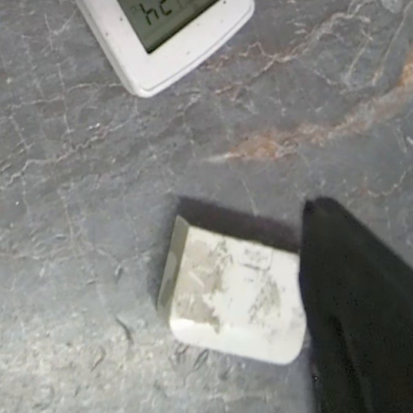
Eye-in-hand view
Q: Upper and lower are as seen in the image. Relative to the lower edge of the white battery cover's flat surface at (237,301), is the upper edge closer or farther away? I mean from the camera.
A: Closer
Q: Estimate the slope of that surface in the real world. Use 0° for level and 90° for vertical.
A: 1 degree
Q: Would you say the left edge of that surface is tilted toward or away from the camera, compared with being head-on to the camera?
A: Toward
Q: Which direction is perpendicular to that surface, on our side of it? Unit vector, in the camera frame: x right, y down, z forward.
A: [0.48, 0.33, -0.81]
